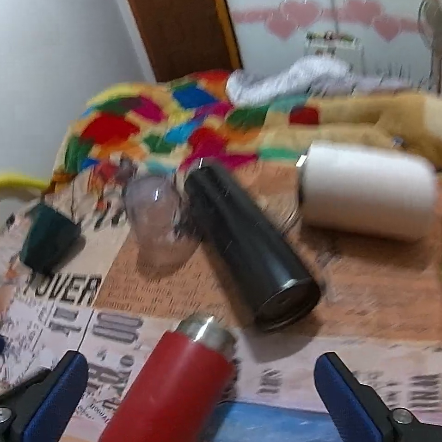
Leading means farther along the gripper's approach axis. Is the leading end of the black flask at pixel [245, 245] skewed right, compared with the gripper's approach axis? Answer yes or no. no
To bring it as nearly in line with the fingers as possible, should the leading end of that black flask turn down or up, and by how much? turn it down by 31 deg
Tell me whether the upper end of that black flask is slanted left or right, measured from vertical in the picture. left
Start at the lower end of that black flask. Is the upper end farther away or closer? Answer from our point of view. farther away
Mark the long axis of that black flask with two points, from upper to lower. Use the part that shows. [189, 171] and [298, 321]
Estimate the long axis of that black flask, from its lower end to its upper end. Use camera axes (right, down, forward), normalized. x=-0.39, y=-0.54, z=0.75
